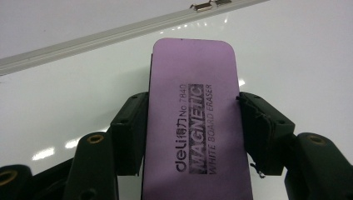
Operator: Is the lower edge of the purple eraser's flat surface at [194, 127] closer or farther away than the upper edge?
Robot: Closer.
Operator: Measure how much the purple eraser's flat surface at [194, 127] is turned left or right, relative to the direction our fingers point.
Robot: 5° right.
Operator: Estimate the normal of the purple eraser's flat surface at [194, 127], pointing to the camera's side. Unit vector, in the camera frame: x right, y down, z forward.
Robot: x=0.06, y=-0.37, z=-0.93
